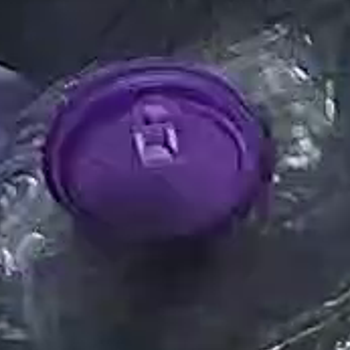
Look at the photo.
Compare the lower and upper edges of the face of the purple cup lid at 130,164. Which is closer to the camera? Lower.
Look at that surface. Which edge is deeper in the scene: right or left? Left.
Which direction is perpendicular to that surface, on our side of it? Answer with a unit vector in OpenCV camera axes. [-0.33, -0.19, -0.93]
